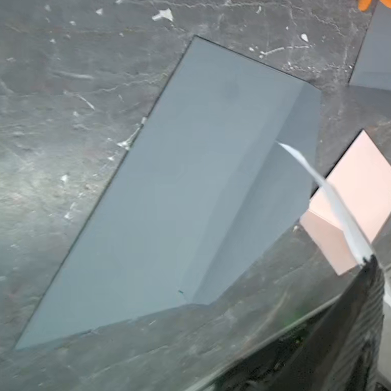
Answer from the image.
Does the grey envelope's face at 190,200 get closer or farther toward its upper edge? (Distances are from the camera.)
Closer
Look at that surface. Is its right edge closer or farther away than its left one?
Farther away
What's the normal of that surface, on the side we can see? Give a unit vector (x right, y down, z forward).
(0.47, 0.51, -0.72)
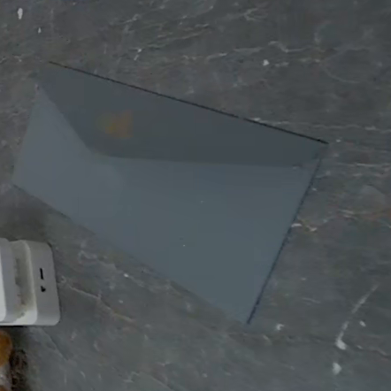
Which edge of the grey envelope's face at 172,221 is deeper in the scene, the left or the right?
Left
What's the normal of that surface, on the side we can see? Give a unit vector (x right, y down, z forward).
(-0.64, -0.03, -0.77)
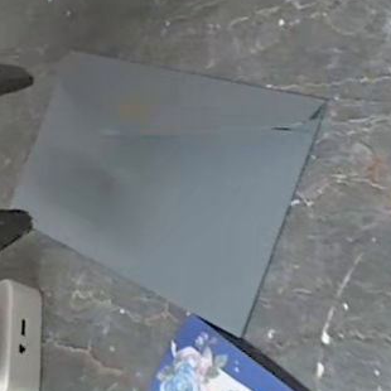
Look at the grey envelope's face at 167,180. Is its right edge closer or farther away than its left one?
Closer
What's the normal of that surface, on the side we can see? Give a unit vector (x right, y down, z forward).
(-0.66, -0.29, -0.69)
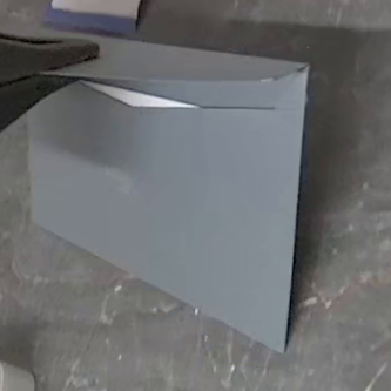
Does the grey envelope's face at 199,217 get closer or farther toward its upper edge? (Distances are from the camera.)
Closer
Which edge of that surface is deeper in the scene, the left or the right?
Left
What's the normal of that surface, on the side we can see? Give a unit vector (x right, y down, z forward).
(-0.75, 0.22, -0.63)
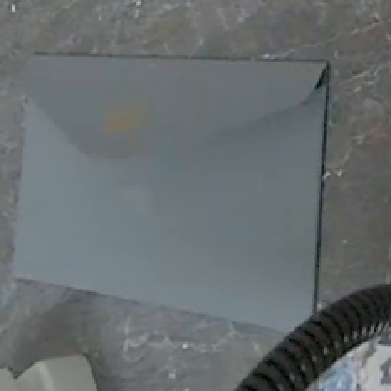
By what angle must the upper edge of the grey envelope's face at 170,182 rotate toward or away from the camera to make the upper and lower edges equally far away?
Turn it 2° away from the camera
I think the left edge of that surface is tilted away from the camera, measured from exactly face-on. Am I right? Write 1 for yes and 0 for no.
1
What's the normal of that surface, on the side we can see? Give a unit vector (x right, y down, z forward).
(-0.77, 0.03, -0.64)
